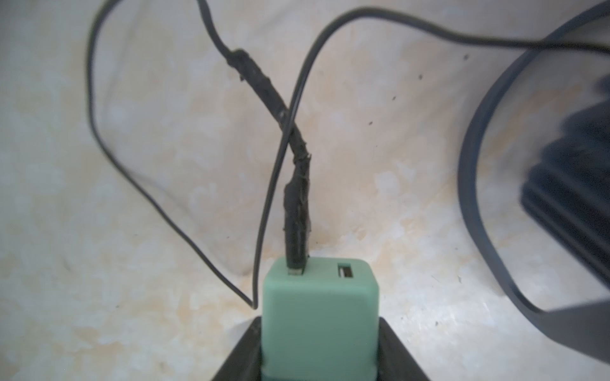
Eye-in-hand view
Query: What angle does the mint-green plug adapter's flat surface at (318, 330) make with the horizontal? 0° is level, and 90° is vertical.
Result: 9°.
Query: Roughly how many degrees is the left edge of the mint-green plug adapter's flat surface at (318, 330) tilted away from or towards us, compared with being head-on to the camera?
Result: Away by 1°.
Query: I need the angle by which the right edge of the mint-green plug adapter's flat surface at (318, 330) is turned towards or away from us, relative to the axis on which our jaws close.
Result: Towards by 3°.
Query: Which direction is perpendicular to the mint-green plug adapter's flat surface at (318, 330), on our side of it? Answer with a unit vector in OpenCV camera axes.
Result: x=-0.08, y=-0.03, z=-1.00
